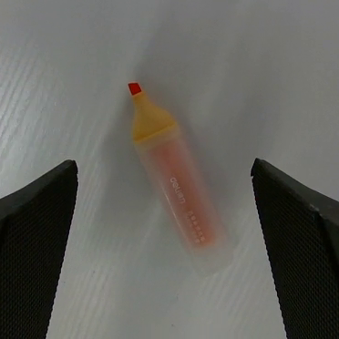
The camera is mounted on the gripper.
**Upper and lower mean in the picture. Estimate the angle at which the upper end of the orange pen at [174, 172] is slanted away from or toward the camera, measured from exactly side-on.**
Toward by 22°.

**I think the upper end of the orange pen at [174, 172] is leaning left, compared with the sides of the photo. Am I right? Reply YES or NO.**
YES

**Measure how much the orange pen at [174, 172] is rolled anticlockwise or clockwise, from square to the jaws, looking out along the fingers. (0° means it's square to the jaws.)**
Anticlockwise by 28°.

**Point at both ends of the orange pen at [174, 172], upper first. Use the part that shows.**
[132, 82] and [219, 268]

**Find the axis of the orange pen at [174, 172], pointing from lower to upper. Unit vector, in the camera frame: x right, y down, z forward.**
[-0.41, -0.85, -0.34]

